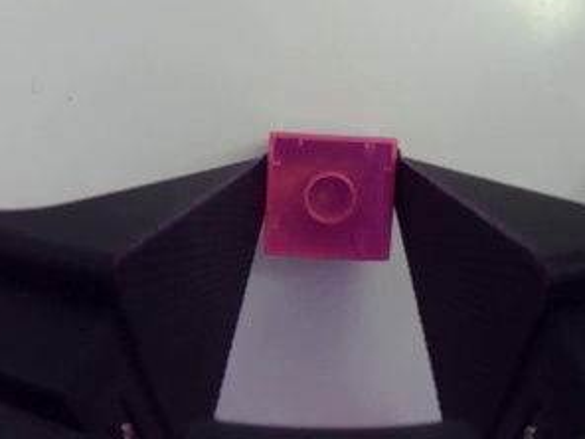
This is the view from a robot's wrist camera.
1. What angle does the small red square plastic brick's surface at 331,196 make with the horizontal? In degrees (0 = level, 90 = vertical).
5°
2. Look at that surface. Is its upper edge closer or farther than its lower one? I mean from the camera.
closer
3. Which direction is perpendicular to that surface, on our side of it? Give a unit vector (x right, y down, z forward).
x=-0.08, y=0.30, z=-0.95
